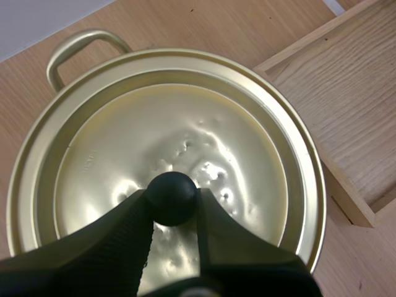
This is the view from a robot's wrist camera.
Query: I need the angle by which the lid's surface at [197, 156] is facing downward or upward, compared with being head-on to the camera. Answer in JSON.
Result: {"direction": "up", "degrees": 5}
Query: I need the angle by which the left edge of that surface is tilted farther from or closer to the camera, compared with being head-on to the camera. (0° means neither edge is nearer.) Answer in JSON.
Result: {"direction": "closer", "degrees": 2}
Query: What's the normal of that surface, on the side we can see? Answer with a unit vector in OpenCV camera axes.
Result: [0.03, -0.11, -0.99]
